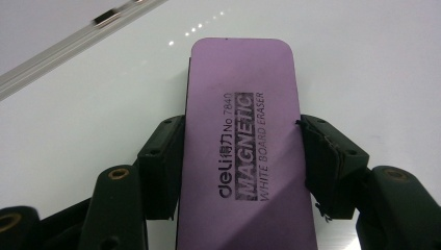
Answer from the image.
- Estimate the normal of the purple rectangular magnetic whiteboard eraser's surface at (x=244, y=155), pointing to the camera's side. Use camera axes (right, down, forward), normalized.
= x=0.02, y=-0.36, z=-0.93
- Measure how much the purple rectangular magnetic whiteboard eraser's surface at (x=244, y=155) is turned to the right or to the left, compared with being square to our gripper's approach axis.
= Right by 2°.
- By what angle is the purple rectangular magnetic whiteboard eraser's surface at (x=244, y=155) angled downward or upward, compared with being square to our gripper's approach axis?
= Up by 38°.
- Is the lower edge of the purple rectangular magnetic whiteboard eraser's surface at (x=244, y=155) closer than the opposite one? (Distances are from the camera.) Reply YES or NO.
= YES
